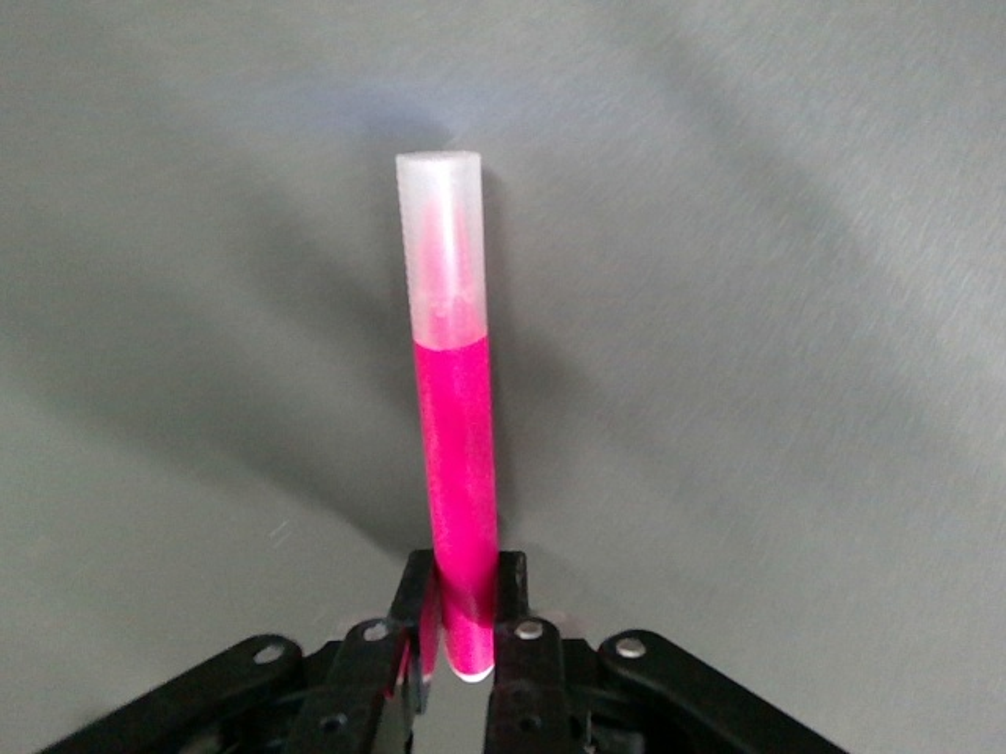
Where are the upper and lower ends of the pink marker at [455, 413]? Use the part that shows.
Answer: [436, 153] and [475, 681]
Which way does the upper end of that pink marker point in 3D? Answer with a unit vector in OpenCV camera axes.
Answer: [-0.03, -0.92, -0.38]
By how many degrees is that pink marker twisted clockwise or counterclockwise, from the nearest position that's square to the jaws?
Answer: 1 deg counterclockwise
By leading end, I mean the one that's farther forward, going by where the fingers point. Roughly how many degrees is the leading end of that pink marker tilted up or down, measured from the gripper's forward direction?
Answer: 72 deg down
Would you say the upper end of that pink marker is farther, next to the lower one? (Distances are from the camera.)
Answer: Nope
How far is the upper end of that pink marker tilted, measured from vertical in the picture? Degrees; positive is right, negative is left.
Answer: -4
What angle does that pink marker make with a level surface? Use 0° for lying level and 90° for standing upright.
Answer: 3 deg
